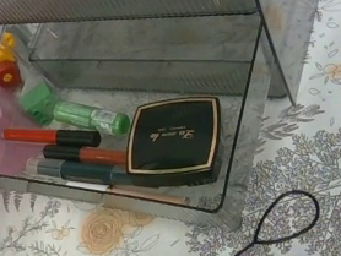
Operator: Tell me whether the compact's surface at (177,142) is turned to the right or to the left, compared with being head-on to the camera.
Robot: left
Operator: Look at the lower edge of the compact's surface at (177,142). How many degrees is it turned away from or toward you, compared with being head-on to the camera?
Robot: 33 degrees toward
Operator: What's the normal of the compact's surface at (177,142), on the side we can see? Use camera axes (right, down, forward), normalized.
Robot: [-0.28, -0.55, -0.79]
